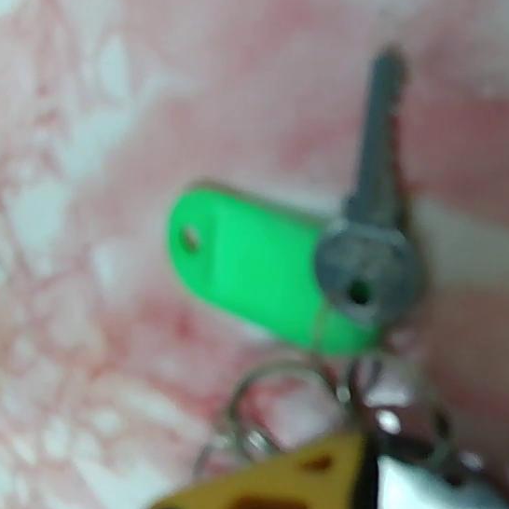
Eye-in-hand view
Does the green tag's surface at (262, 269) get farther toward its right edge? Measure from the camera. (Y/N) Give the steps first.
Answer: Normal (right, down, forward): x=-0.63, y=0.24, z=-0.74
Result: N
